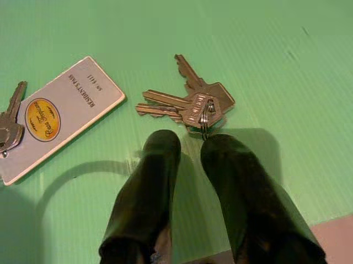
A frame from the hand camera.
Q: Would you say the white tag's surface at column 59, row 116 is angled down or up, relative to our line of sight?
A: Up
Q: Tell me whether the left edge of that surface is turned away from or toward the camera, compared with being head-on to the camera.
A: Away from the camera
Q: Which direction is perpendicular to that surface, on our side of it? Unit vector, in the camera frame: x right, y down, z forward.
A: (-0.16, -0.39, -0.91)
